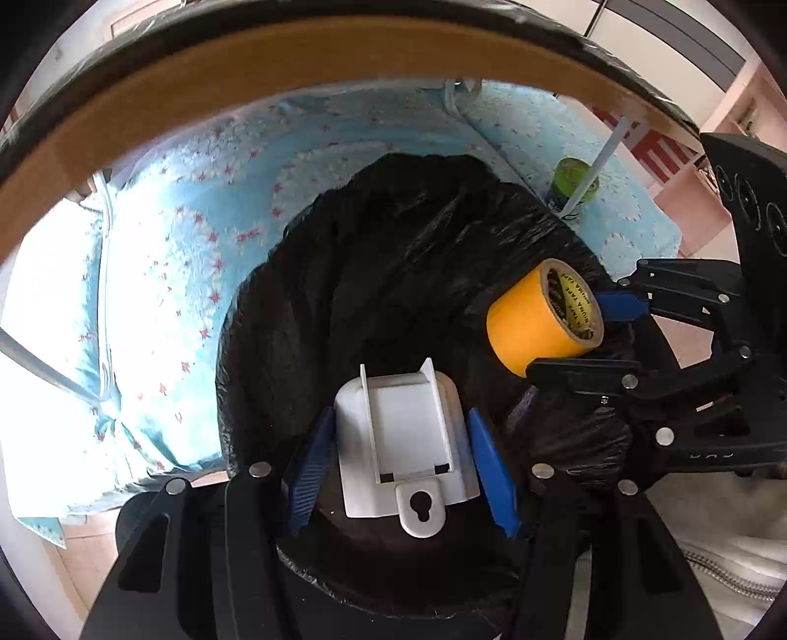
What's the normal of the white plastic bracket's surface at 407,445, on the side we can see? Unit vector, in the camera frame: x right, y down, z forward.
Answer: [0.08, -0.55, -0.83]
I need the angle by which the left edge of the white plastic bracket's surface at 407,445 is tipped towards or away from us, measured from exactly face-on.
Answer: 7° towards.
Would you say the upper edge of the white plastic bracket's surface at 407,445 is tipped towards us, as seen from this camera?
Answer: No.
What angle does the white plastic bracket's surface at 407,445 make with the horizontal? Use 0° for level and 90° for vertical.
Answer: 12°.
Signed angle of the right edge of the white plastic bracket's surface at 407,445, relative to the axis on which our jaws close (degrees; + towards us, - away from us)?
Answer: -5
